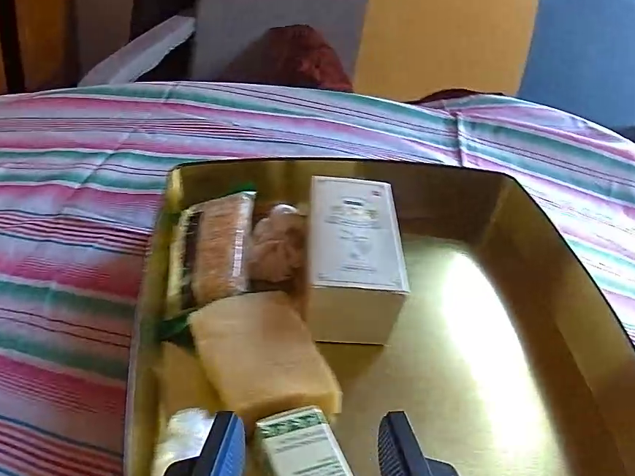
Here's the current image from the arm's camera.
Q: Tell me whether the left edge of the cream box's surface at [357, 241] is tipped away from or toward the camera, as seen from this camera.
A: Toward the camera
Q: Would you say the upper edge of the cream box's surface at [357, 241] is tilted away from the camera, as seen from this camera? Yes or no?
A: Yes
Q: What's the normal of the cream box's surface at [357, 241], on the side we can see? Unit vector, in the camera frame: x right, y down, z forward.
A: (0.11, -0.72, -0.69)
